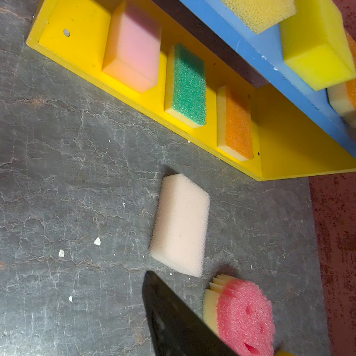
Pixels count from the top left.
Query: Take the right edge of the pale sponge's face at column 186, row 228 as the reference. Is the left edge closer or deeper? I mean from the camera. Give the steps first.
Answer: Normal (right, down, forward): x=0.78, y=-0.16, z=-0.61
Result: closer
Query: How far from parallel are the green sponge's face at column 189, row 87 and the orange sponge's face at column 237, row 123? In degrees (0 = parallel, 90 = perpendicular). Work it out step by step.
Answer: Normal (right, down, forward): x=0.79, y=-0.14, z=-0.60
Other normal: x=0.76, y=-0.15, z=-0.63
Result: 2°
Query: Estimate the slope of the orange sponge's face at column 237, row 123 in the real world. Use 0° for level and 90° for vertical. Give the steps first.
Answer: Normal (right, down, forward): x=0.76, y=-0.15, z=-0.63
Up: x=0.80, y=-0.15, z=-0.57
Result: 4°
